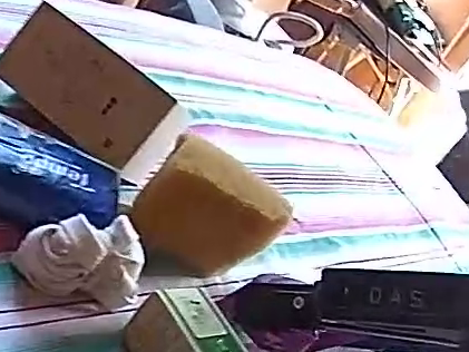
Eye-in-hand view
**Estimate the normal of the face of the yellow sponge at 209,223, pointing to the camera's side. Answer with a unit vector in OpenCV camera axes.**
[0.05, 0.56, -0.83]

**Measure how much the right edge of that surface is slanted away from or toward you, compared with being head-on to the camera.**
Away by 1 degree

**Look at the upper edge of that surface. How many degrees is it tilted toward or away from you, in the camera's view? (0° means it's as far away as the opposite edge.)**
Toward by 38 degrees

